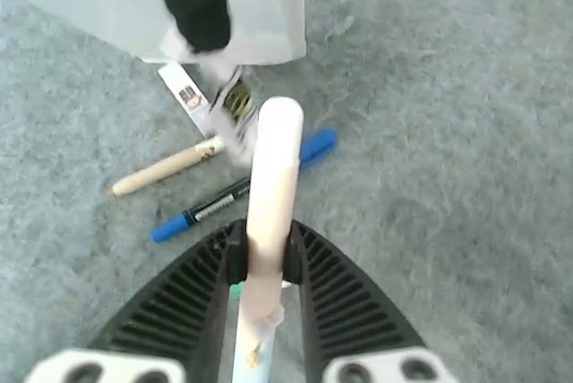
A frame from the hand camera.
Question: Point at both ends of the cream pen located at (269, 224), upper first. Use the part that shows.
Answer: (281, 96) and (255, 366)

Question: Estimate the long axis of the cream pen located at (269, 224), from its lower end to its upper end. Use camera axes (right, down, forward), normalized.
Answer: [0.10, -0.94, -0.33]

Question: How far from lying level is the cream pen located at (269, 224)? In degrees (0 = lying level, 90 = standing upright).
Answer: 34 degrees

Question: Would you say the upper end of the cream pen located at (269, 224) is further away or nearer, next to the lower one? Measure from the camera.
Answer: Nearer

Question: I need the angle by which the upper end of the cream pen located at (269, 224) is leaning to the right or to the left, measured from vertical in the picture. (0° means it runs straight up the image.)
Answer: To the right by 6 degrees

